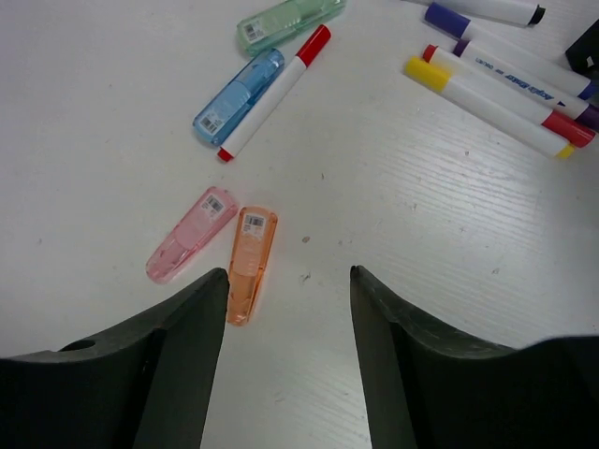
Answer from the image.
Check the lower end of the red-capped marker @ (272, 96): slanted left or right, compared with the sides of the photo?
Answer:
Left
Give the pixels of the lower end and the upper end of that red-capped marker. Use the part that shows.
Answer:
(222, 160) and (327, 28)
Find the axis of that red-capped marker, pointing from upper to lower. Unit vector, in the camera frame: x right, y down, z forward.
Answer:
(-0.62, 0.78, 0.00)
